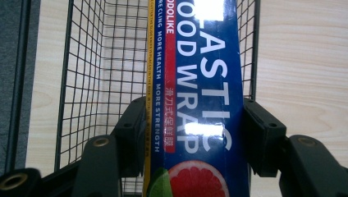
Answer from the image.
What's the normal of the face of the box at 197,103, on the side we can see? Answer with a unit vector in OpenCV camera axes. (0.12, -0.22, -0.97)
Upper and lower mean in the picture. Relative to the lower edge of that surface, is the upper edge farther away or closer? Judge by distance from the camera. Farther away
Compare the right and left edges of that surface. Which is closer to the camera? Left
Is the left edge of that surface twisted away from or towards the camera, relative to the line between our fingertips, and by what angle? Towards by 7 degrees
